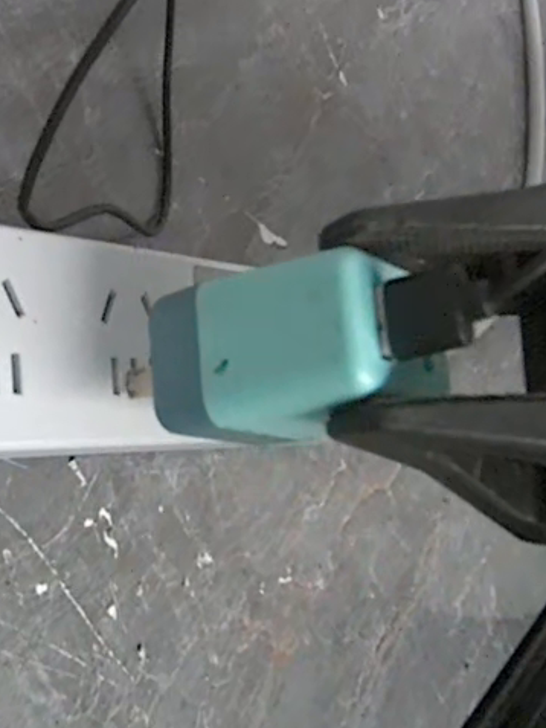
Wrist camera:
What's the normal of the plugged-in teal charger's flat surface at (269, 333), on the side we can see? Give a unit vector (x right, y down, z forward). x=-0.39, y=-0.07, z=-0.92
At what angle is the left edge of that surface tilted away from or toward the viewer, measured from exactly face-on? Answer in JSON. {"direction": "away", "degrees": 23}
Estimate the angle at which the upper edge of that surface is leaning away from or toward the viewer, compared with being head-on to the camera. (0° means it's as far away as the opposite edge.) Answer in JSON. {"direction": "away", "degrees": 6}
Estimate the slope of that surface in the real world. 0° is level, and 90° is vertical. 78°
